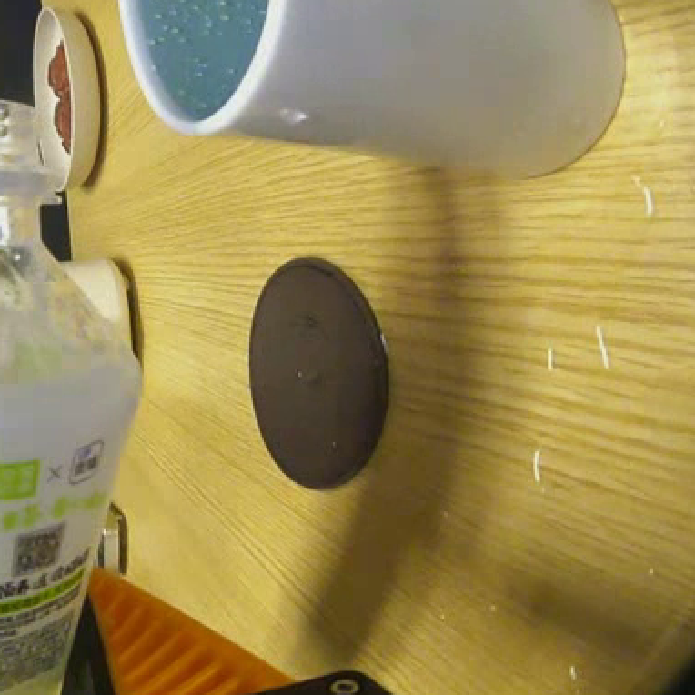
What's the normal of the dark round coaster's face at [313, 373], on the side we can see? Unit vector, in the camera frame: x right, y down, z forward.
x=-0.77, y=0.08, z=-0.64
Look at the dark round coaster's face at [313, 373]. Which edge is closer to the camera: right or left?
Right
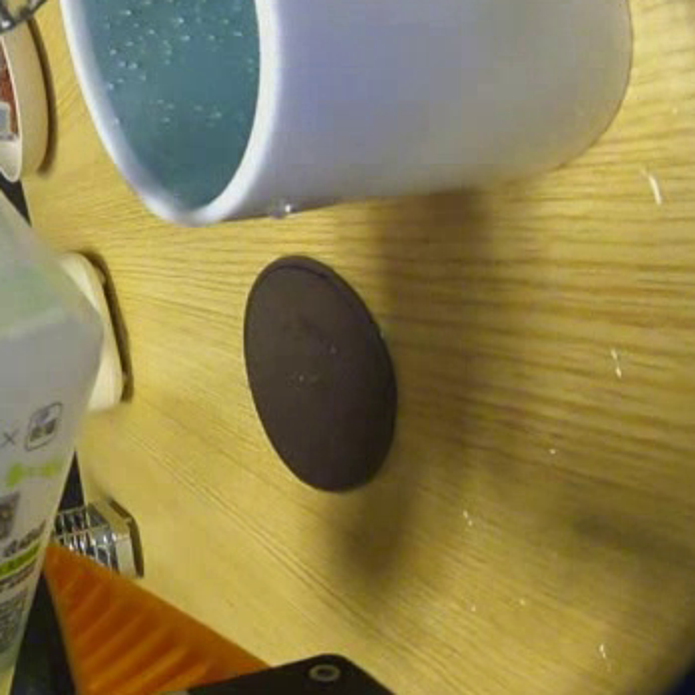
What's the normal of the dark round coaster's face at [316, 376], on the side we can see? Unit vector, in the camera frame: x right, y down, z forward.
x=-0.75, y=0.23, z=-0.62
